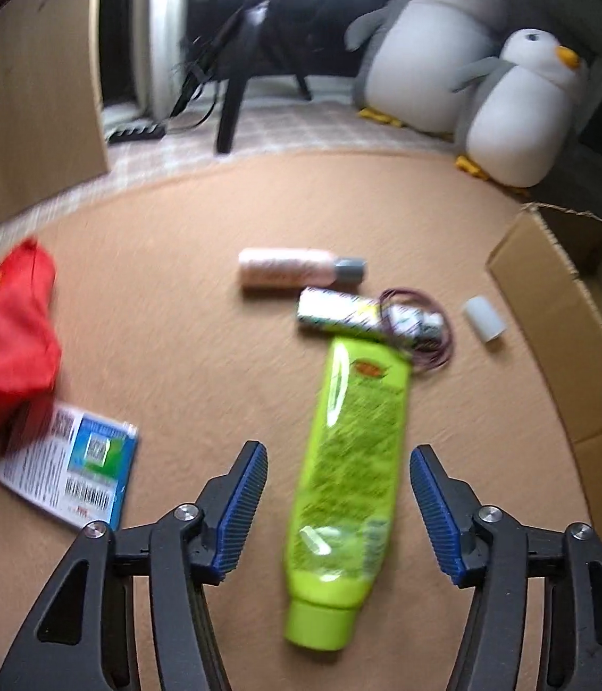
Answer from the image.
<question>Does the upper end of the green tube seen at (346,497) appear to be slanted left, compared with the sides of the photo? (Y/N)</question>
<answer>N</answer>
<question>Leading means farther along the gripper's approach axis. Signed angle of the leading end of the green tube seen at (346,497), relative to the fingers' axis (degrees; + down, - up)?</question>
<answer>-39</answer>
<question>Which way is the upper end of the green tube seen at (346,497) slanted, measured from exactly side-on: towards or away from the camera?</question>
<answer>Away</answer>
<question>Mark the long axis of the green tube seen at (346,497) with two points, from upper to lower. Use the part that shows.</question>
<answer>(371,341) and (316,649)</answer>
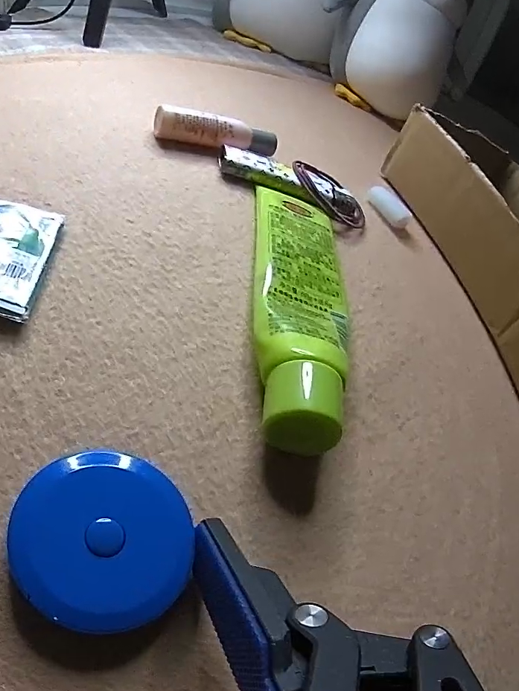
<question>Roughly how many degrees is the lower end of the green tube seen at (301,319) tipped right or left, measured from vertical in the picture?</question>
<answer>Right by 2°</answer>
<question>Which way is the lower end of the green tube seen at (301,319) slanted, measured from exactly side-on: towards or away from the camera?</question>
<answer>Towards</answer>
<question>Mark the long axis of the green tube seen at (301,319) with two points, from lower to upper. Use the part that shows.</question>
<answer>(298,455) and (290,184)</answer>
